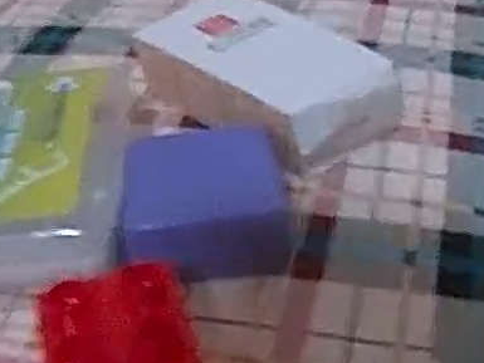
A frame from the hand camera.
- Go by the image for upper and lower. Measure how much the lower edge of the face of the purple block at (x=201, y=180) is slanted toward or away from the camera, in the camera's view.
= 52 degrees toward the camera
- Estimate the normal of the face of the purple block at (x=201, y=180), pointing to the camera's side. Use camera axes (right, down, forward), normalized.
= [-0.06, -0.79, -0.62]
